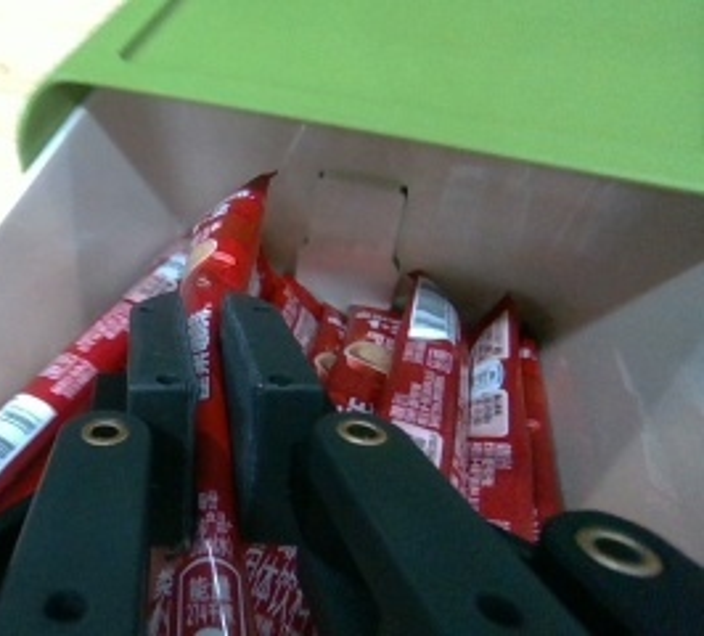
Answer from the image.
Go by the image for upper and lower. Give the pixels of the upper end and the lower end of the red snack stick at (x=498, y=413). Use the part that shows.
(x=495, y=298) and (x=501, y=535)
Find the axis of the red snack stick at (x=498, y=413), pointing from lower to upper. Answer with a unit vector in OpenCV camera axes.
(0.16, -0.54, 0.83)
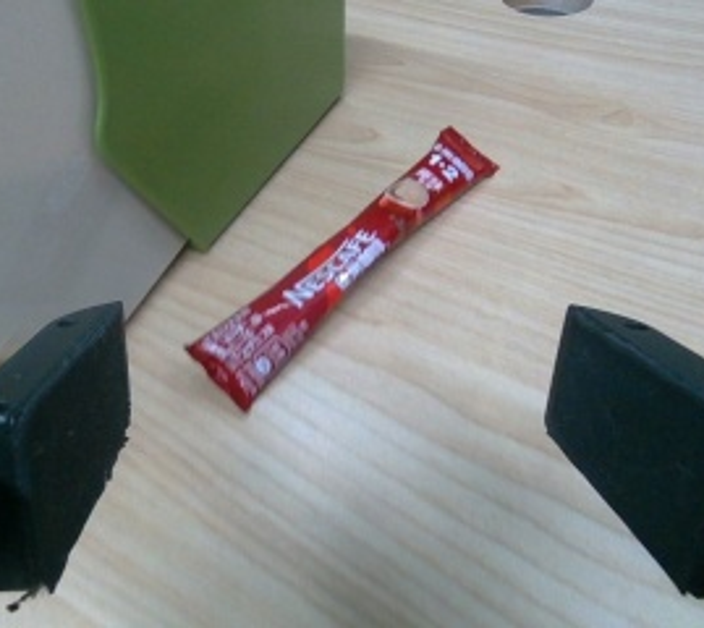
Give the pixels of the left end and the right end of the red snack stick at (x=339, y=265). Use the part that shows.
(x=213, y=380) and (x=474, y=142)
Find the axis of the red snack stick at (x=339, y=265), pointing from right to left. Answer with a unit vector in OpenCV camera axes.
(-0.63, 0.62, -0.48)
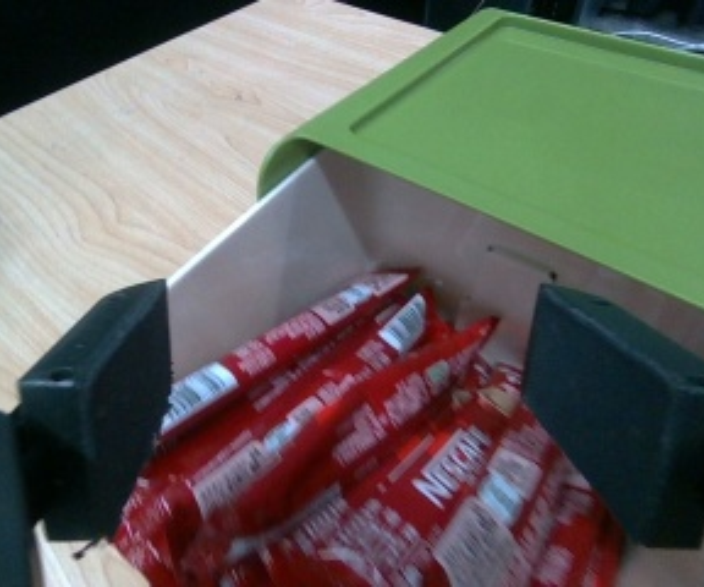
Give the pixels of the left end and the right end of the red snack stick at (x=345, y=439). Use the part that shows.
(x=185, y=566) and (x=495, y=320)
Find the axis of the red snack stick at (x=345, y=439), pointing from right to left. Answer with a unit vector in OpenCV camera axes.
(-0.58, 0.27, -0.77)
